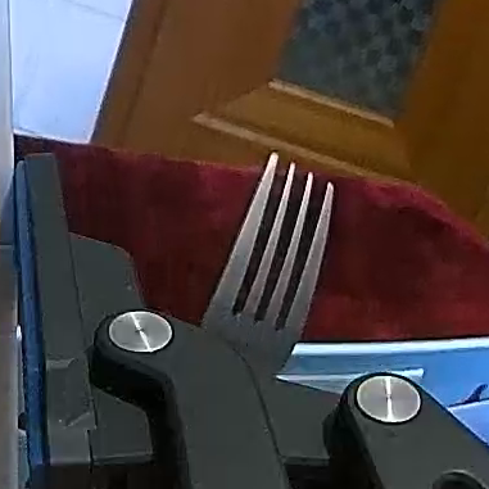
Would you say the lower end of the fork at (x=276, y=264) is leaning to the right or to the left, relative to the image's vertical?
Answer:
Left.
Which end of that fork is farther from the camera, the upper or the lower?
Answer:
Upper.
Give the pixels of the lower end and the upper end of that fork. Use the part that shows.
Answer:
(x=238, y=367) and (x=309, y=161)
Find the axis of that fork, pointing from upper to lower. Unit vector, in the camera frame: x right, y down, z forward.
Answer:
(-0.31, 0.90, -0.30)
